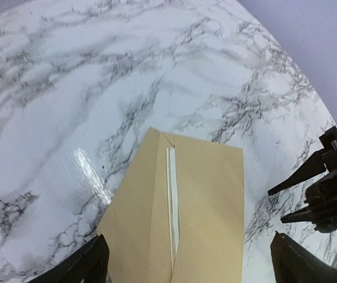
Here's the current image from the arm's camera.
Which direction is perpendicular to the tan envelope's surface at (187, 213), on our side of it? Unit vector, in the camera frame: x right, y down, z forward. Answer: x=0.29, y=-0.34, z=-0.89
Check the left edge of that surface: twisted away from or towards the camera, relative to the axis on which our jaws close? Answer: towards
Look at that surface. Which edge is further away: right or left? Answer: right
